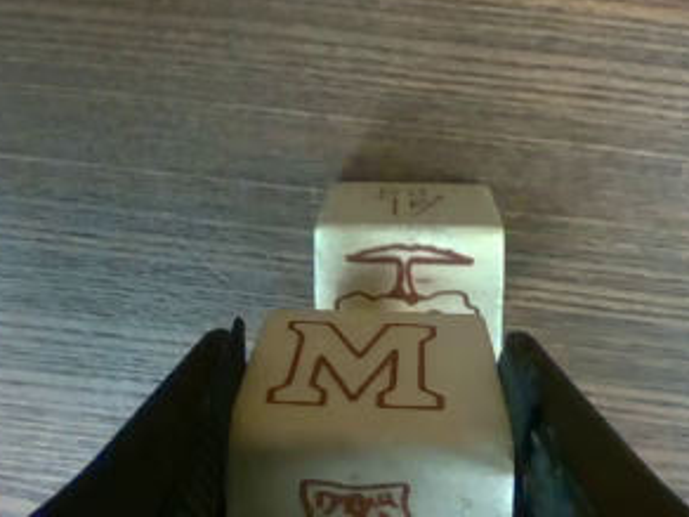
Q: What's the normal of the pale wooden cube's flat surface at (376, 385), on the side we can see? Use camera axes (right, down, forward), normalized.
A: [-0.01, -0.84, -0.55]
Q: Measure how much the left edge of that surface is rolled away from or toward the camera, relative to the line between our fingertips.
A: 0°.
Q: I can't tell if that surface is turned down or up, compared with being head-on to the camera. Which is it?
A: Up.
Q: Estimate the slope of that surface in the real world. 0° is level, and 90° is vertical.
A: 77°.
